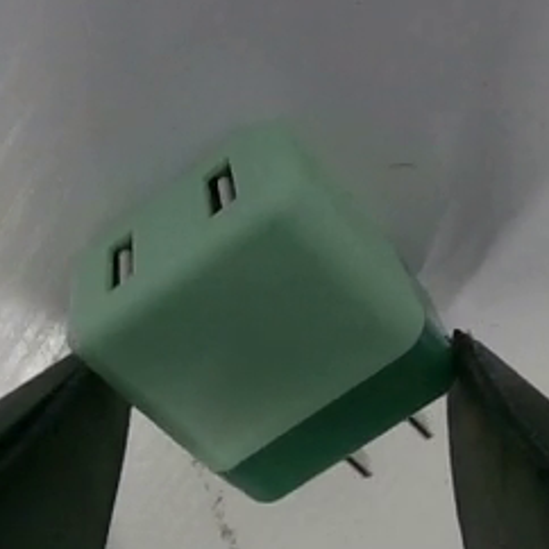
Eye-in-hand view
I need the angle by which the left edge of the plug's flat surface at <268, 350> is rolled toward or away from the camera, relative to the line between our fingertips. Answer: toward by 9 deg
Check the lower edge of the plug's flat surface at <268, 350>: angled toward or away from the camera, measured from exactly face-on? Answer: away
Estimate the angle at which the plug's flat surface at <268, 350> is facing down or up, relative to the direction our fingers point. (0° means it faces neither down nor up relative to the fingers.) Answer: up by 18 deg
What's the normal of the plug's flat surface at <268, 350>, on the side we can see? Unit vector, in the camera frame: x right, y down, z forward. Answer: (0.11, 0.55, -0.82)
